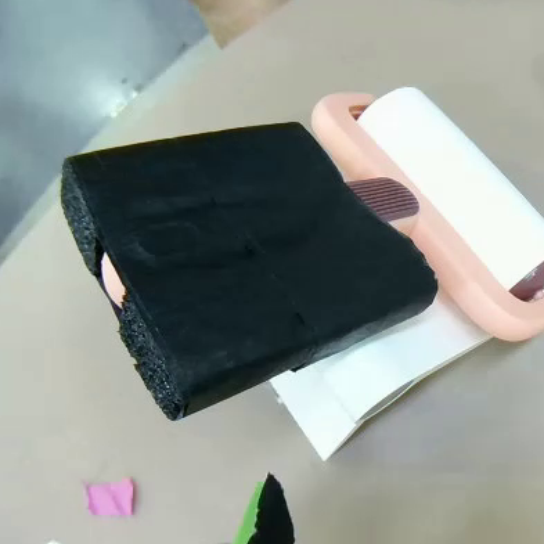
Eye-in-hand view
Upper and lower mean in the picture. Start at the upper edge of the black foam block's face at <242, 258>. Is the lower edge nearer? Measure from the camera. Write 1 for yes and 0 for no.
1
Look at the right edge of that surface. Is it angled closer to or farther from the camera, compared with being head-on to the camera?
Farther from the camera
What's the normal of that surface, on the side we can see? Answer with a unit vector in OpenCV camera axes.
x=0.30, y=-0.58, z=-0.76
